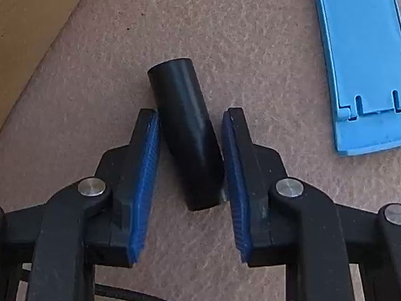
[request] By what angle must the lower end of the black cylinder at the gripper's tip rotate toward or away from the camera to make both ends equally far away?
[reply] turn it toward the camera by 2°
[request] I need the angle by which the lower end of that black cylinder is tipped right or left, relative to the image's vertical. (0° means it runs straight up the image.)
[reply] right by 16°
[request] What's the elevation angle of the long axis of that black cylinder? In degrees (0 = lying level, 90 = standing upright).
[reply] 5°
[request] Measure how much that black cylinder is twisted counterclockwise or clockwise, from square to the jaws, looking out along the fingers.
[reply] counterclockwise by 18°
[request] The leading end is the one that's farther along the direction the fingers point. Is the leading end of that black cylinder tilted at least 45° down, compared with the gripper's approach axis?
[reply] nope
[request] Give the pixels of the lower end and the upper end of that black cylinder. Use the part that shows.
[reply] column 211, row 207 and column 168, row 60
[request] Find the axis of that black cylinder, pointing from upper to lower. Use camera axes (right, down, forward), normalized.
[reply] [0.28, 0.96, 0.09]
